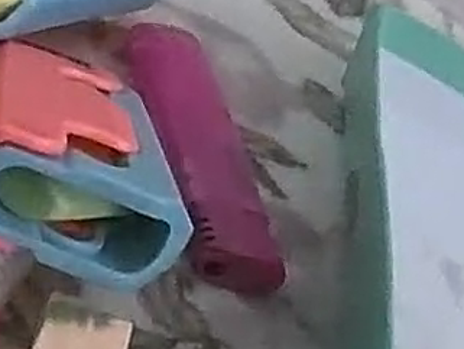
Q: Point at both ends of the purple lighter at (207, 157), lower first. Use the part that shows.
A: (253, 299) and (150, 18)
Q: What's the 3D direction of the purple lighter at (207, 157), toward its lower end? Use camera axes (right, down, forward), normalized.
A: [0.22, 0.68, -0.70]
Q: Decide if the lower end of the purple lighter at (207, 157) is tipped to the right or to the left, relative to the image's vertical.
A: To the right.
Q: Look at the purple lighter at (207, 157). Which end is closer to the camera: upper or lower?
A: The lower end.
